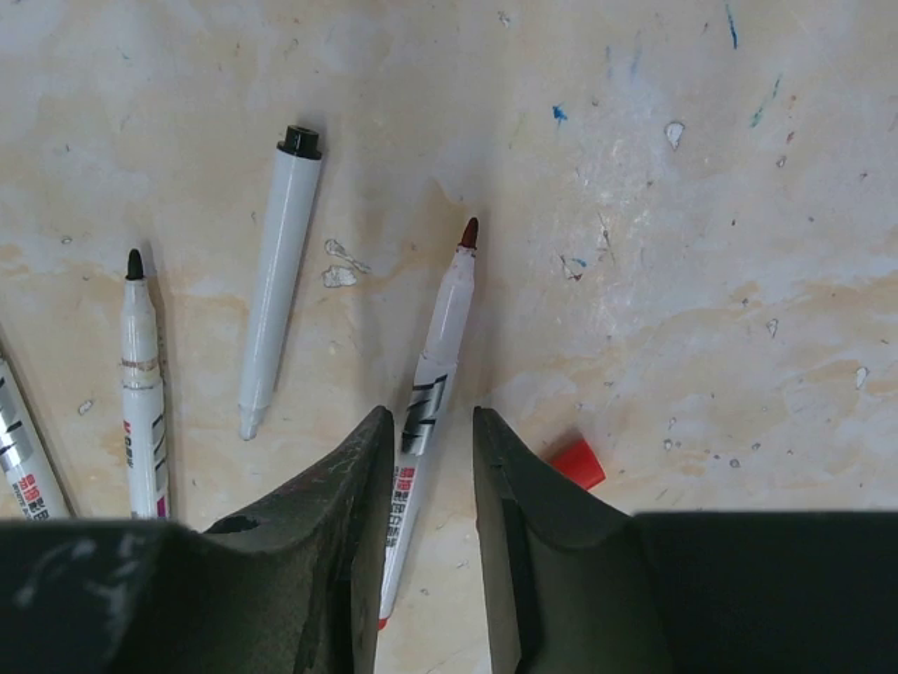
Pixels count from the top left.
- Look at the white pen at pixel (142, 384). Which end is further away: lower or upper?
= the lower end
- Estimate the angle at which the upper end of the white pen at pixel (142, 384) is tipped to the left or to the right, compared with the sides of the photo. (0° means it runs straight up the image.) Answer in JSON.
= {"direction": "left", "degrees": 3}
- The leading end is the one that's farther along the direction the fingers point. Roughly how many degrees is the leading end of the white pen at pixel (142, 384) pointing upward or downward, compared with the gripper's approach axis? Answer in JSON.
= {"direction": "up", "degrees": 62}
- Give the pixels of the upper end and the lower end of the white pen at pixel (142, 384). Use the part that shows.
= (134, 250) and (151, 519)
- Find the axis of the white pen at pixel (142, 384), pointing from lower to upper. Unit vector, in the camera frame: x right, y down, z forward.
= (0.16, -0.92, -0.37)
